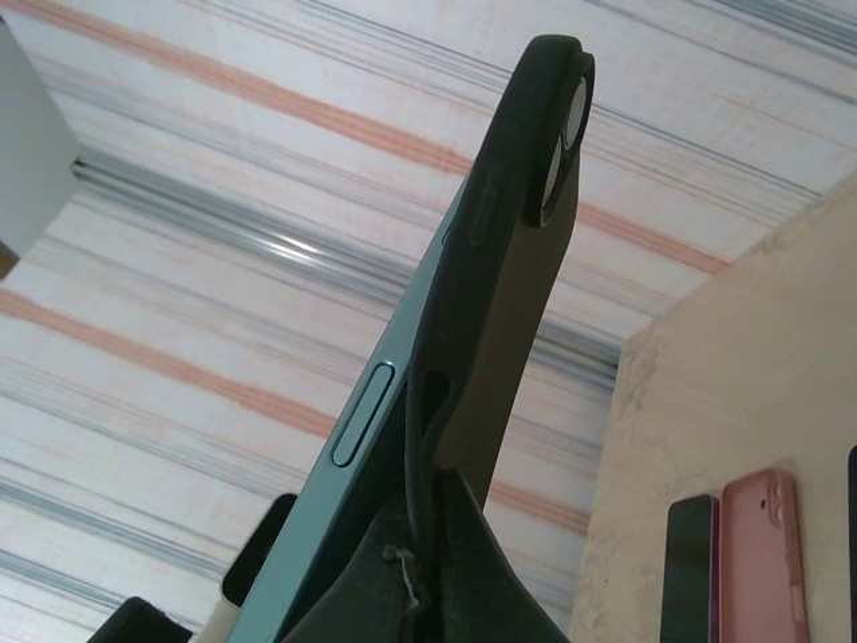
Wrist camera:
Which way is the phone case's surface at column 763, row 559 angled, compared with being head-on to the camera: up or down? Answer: Up
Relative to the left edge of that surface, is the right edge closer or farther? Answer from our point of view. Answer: Closer
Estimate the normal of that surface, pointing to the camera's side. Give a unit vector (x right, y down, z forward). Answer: (-0.94, -0.34, -0.02)
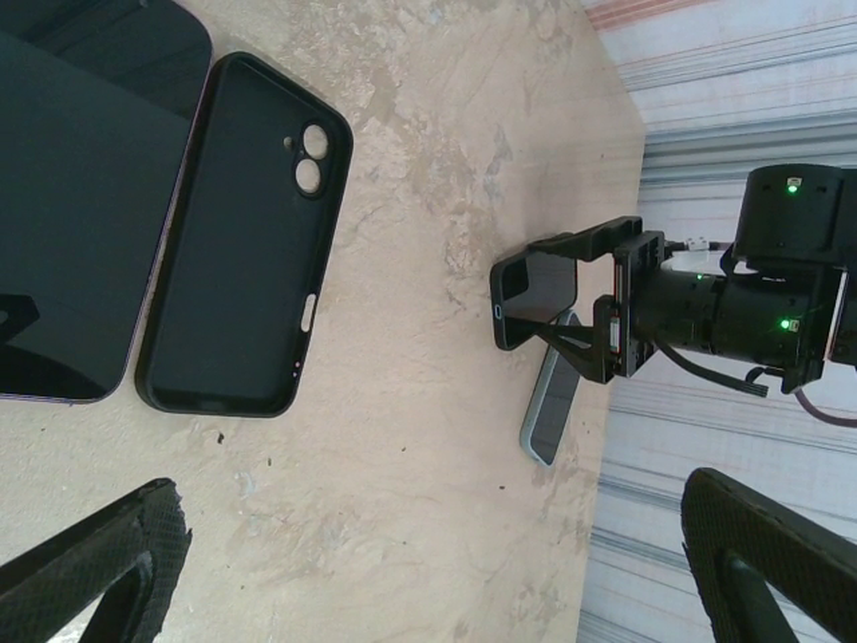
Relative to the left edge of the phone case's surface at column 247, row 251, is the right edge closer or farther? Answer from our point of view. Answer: Farther
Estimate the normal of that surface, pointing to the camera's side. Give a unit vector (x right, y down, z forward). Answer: (0.82, 0.10, -0.56)
